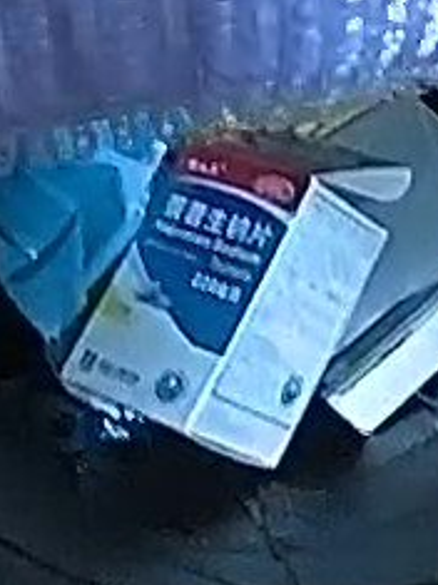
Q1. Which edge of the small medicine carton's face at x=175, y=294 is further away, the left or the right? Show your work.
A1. Normal (right, down, forward): (-0.50, -0.32, -0.81)
Result: The left edge

